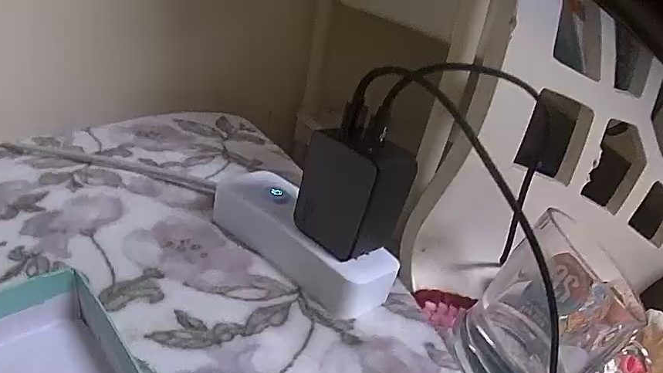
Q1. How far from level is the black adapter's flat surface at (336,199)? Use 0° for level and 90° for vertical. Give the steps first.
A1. Normal (right, down, forward): (-0.60, 0.22, -0.77)
Up: (0.28, -0.87, -0.40)
Result: 87°

